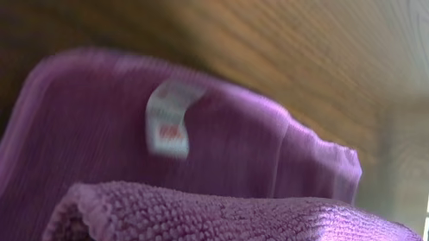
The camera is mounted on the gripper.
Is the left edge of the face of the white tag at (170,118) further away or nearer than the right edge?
Nearer.
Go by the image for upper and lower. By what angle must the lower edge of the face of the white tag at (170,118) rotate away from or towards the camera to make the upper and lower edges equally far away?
Turn it towards the camera by 1 degree.
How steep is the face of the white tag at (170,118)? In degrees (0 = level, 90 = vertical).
1 degree.
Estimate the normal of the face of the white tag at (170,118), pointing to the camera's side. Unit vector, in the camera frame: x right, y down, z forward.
x=0.65, y=0.02, z=-0.76
